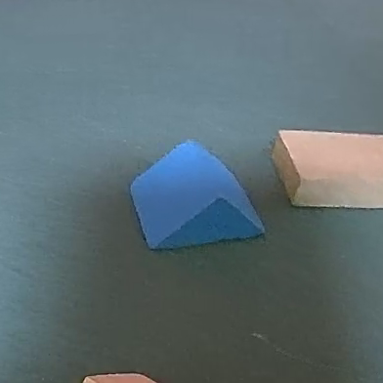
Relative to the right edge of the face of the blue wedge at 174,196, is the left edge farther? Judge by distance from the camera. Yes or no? Yes
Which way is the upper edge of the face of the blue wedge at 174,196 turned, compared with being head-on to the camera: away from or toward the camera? Away
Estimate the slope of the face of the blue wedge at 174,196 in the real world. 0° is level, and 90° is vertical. 43°
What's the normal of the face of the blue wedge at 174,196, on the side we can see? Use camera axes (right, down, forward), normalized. (-0.54, -0.48, -0.69)
